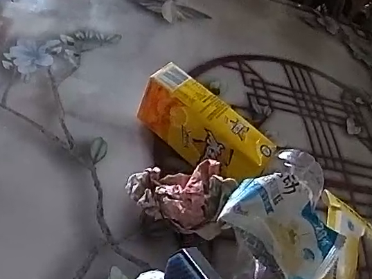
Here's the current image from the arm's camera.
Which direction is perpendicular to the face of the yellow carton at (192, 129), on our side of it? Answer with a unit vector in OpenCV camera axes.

x=-0.55, y=0.44, z=-0.71

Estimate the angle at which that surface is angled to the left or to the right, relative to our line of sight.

to the left by 36 deg

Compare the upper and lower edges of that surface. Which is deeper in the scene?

the lower edge

